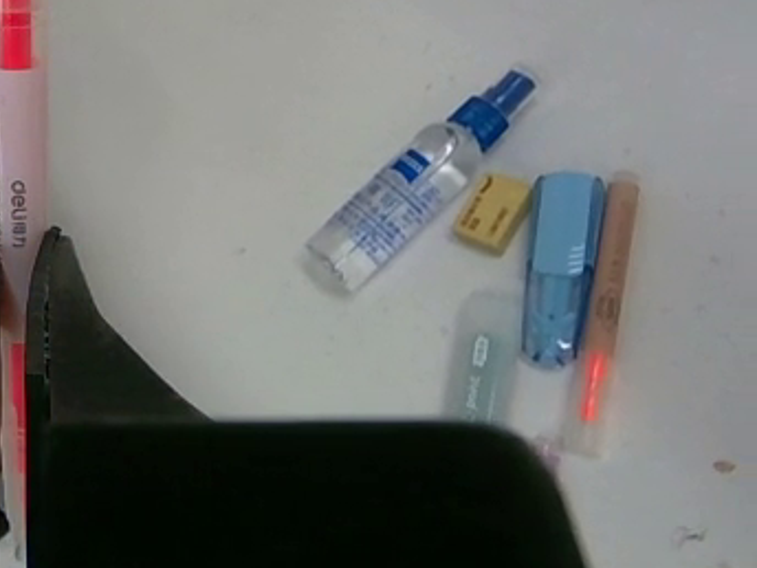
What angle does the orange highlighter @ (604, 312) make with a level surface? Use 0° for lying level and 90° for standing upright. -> 3 degrees
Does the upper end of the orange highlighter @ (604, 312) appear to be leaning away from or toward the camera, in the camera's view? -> away
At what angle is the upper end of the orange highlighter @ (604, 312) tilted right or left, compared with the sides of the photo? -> right by 10 degrees
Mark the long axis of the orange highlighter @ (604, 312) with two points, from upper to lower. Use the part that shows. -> (627, 173) and (579, 454)
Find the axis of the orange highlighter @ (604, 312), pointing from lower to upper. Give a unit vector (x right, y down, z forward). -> [0.25, -0.94, 0.24]
